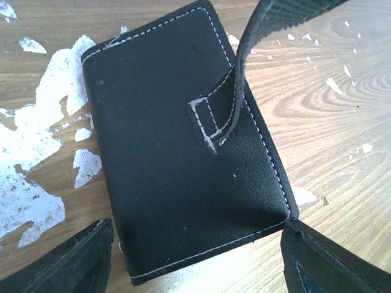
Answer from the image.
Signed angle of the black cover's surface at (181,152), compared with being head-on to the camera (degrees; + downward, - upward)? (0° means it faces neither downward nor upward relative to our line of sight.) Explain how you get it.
Normal (right, down, forward): x=-0.10, y=-0.11, z=-0.99
Result: -5

